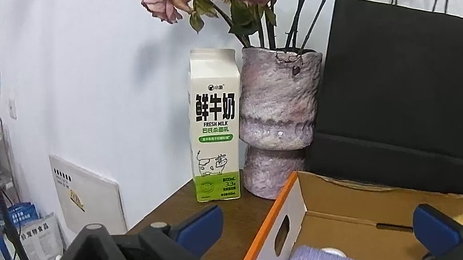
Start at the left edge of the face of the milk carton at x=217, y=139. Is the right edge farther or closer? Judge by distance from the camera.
farther
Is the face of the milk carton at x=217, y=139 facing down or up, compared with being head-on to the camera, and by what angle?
19° down
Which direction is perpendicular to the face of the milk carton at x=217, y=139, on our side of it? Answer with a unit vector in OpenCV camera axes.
[0.19, 0.29, -0.94]
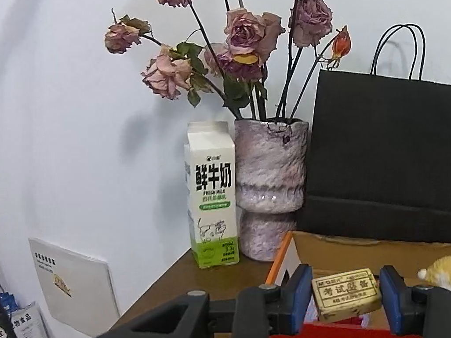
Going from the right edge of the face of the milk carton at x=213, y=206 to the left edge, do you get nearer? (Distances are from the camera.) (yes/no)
yes
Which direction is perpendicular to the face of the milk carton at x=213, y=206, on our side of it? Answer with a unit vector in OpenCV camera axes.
[0.25, 0.18, -0.95]
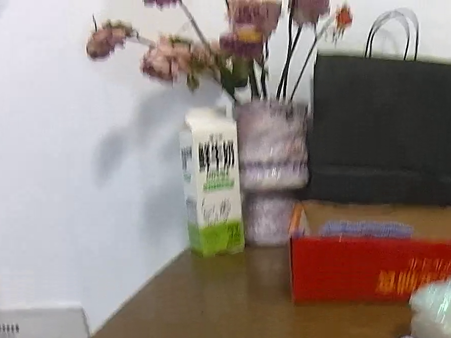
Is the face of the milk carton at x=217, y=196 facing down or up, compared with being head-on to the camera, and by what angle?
4° down
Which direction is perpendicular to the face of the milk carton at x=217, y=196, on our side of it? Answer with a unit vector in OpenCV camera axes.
[0.37, 0.00, -0.93]
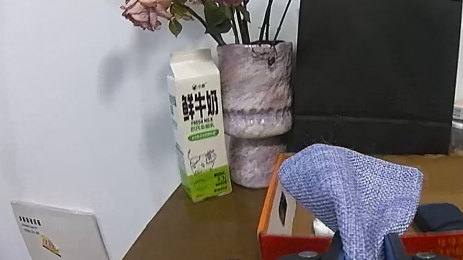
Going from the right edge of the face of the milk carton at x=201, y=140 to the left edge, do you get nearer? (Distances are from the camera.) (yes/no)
yes
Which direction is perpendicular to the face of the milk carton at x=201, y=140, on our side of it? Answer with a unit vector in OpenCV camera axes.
[0.35, 0.22, -0.91]
